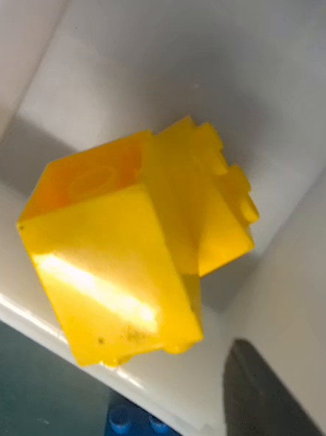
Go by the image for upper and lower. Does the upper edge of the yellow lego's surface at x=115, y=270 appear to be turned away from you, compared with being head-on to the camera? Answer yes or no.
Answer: No
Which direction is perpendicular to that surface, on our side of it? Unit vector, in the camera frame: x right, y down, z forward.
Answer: [-0.01, 0.46, -0.89]
